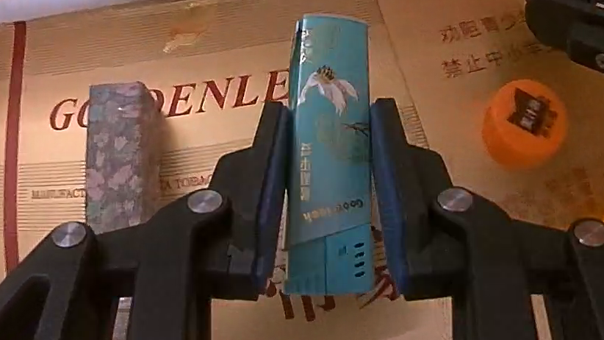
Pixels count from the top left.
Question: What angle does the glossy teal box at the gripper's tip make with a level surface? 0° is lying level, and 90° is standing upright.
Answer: 3°

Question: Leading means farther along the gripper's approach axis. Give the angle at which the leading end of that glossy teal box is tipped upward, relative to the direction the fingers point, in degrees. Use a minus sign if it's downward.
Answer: 38

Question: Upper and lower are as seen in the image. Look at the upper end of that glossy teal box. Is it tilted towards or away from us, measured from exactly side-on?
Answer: away from us

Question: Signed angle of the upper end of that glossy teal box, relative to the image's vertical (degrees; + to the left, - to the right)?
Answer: -1

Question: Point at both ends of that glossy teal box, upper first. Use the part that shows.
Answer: (x=334, y=15) and (x=327, y=295)

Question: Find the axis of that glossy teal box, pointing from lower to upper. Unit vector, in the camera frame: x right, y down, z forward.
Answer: (0.05, -0.96, 0.26)

